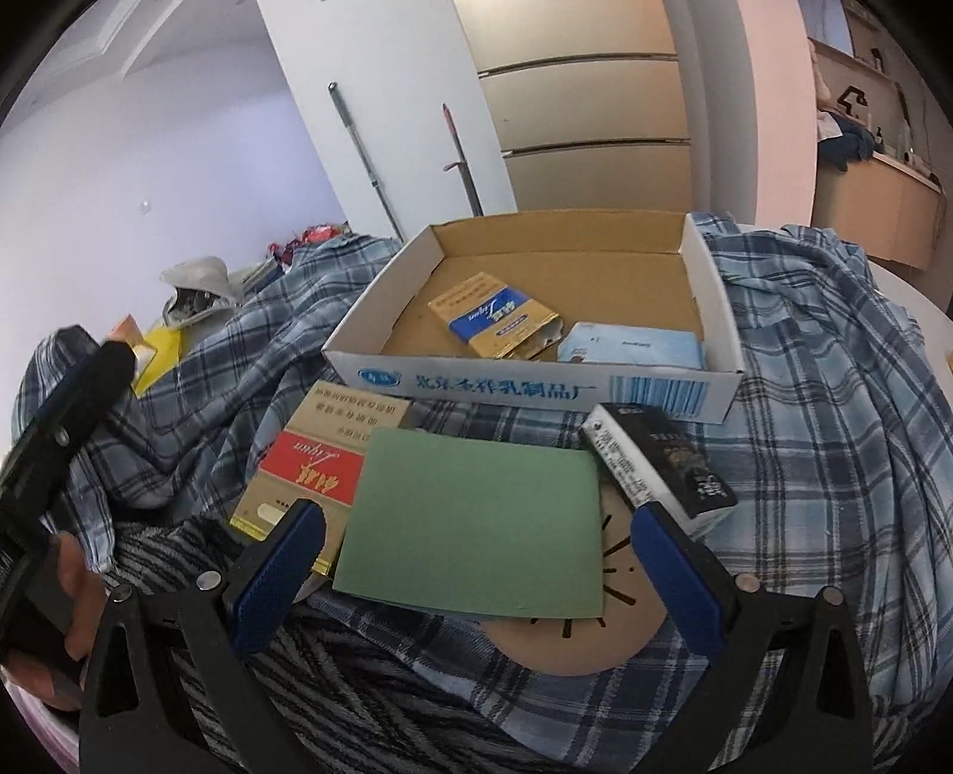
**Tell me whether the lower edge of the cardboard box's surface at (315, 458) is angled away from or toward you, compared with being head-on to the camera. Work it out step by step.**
Normal (right, down, forward): (-0.04, -0.69, -0.73)
Result: toward me

